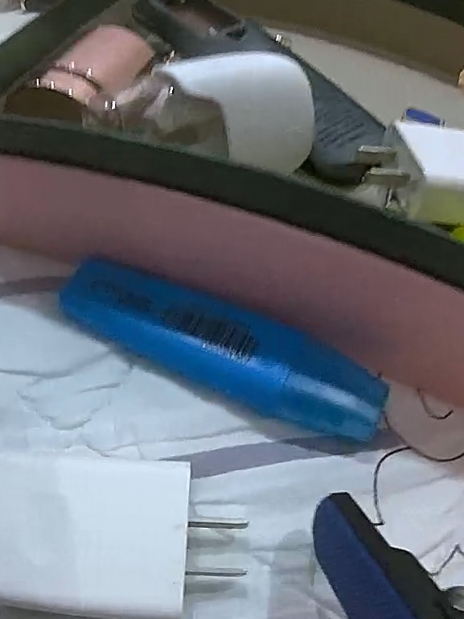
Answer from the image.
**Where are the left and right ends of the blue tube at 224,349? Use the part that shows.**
64,280 and 382,423

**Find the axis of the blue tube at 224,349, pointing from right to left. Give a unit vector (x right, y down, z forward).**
[-0.91, -0.38, 0.19]

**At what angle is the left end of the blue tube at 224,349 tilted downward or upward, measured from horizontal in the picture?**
24 degrees up

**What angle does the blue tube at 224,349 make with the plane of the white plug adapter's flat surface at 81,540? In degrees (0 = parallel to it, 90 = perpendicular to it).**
3 degrees

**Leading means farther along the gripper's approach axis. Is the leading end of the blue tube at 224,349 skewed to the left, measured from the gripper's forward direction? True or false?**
true

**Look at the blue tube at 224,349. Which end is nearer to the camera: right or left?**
right

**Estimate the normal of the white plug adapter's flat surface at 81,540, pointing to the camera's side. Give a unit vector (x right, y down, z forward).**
[0.10, -0.54, -0.83]

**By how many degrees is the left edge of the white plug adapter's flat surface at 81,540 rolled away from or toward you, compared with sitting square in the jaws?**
5 degrees away

